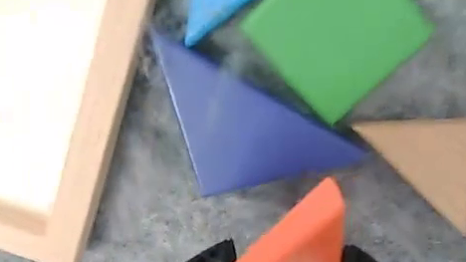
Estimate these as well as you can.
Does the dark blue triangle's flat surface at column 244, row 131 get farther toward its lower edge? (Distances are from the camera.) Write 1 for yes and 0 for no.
1
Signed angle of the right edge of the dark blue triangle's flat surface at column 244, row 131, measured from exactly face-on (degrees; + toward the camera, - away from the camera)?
3
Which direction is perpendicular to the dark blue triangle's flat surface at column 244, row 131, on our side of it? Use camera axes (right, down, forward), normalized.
(-0.07, 0.25, -0.96)
